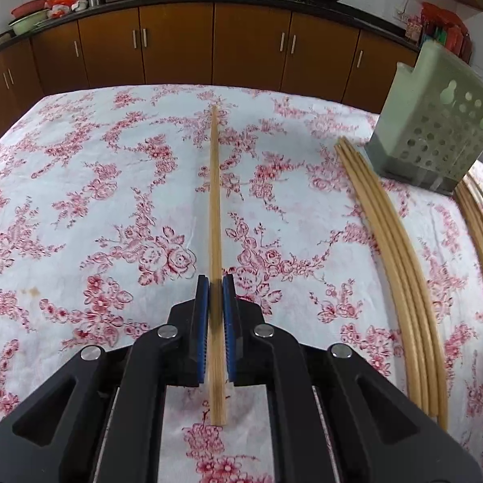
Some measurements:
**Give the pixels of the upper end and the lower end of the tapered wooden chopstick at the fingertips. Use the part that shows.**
(x=214, y=106) and (x=217, y=425)

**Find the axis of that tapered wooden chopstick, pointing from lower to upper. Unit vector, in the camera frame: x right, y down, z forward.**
x=-0.06, y=-0.85, z=0.52

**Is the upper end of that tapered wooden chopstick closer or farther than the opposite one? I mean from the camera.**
Farther.

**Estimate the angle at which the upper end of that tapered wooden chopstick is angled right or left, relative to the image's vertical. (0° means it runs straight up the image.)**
0 degrees.

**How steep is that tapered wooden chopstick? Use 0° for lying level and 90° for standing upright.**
1 degree.

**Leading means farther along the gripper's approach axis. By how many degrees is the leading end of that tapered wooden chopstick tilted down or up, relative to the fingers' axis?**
38 degrees up.

